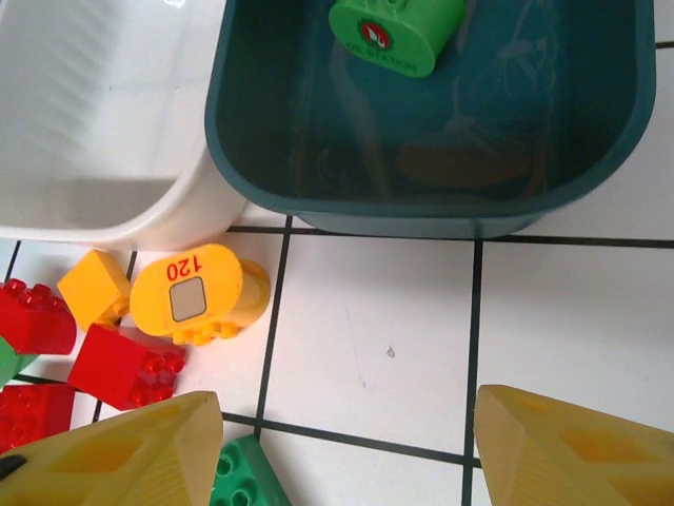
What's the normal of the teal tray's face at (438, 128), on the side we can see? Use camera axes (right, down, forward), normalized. (-0.25, -0.24, -0.94)
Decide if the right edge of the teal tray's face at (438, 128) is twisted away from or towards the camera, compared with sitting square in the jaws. Towards.
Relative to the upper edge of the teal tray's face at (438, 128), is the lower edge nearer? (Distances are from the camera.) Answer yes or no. Yes.
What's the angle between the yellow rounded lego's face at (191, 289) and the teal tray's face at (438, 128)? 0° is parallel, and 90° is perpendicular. 1°.
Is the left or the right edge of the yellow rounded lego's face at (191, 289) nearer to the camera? Right.
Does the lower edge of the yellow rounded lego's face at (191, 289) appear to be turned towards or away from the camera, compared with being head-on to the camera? Towards.
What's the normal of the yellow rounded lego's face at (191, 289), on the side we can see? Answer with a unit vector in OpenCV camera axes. (-0.27, -0.25, -0.93)
